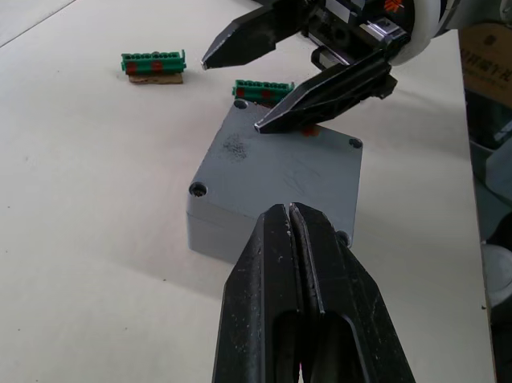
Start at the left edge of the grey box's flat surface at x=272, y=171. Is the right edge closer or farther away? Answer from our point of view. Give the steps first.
Normal (right, down, forward): (0.14, -0.52, -0.84)
Result: Farther away.
